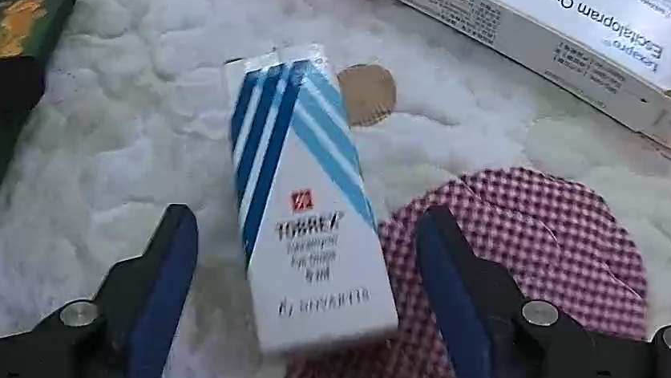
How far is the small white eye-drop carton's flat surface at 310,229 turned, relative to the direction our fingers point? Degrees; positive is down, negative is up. -39
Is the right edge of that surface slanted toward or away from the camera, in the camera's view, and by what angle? 7° toward
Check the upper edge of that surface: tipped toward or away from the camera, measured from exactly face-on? away
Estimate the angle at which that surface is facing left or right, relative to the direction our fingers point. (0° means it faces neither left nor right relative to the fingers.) 11° left
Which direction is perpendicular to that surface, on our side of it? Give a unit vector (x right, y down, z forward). x=-0.08, y=-0.23, z=-0.97
